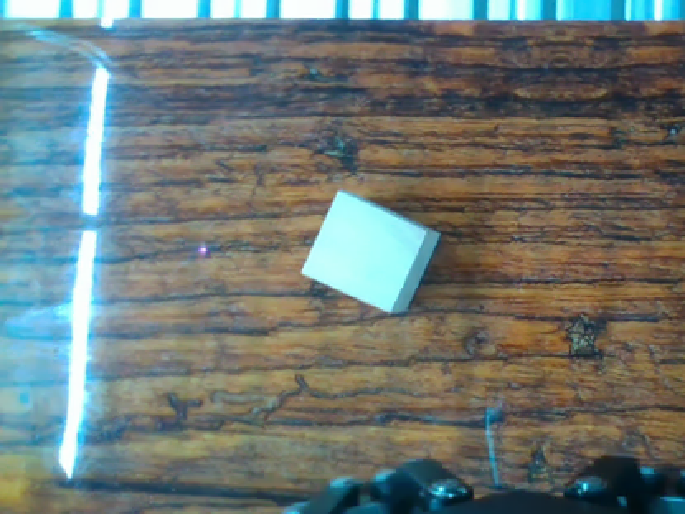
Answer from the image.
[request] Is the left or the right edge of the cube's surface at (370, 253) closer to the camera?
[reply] Right.
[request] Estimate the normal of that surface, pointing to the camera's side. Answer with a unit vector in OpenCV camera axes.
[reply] [-0.26, -0.05, -0.96]
